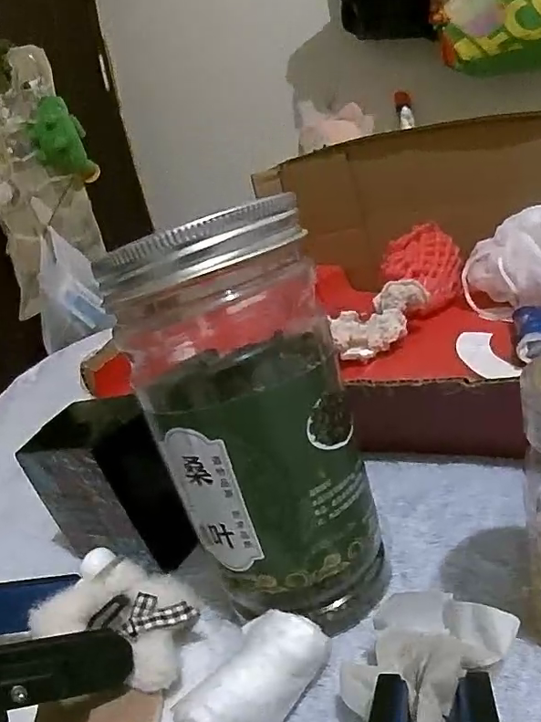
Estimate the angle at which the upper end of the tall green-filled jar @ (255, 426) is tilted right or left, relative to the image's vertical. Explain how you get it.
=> Ends: upper (186, 220); lower (336, 631)
Result: Left by 20 deg.
